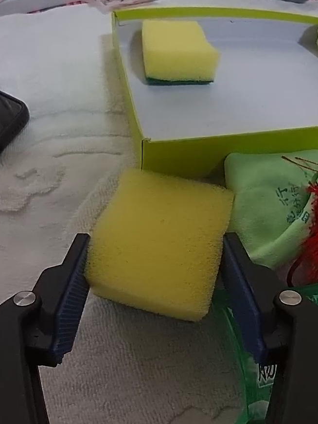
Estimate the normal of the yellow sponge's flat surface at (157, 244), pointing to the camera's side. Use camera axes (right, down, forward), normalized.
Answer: (0.04, -0.55, -0.83)
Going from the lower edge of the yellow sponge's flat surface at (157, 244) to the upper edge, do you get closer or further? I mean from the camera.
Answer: further
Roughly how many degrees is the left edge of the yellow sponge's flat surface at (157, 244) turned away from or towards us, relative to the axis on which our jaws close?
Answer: 1 degree towards us
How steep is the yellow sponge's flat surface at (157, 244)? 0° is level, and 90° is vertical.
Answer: 6 degrees
